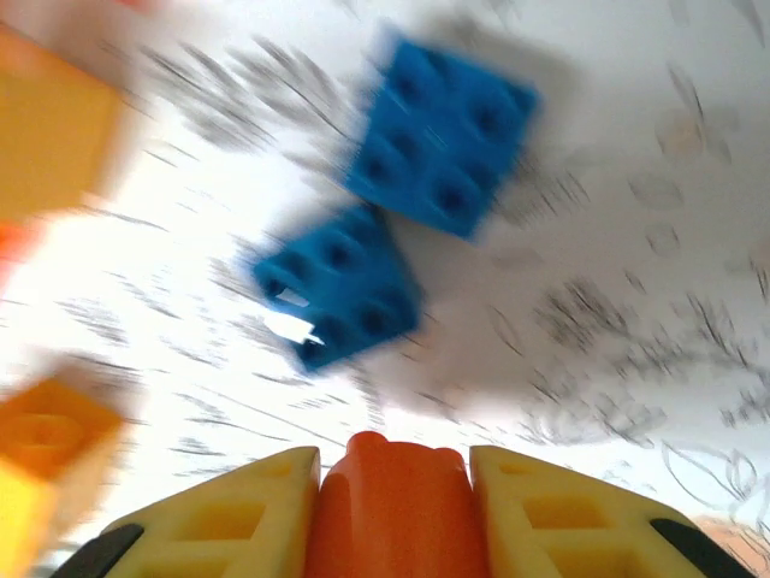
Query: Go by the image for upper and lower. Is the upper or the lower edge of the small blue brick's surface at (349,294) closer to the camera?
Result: Upper
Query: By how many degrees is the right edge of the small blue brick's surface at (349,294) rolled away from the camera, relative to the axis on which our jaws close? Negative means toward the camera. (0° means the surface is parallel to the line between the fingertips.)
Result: -1
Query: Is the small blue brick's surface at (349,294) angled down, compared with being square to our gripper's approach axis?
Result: No
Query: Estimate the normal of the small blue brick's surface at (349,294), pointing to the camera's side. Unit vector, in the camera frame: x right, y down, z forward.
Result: x=-0.03, y=0.21, z=-0.98
